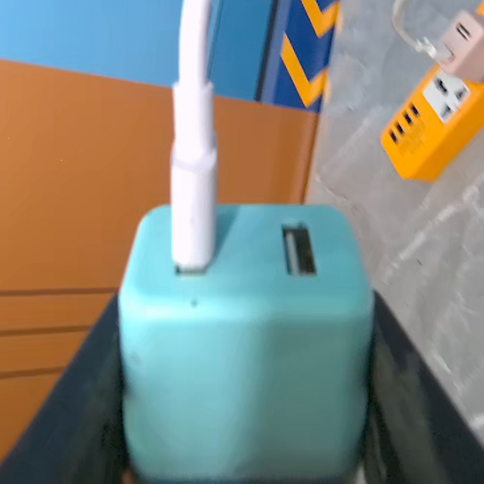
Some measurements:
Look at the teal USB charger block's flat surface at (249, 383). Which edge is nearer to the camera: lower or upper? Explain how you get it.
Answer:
Normal (right, down, forward): (0.02, 0.49, -0.87)
Result: upper
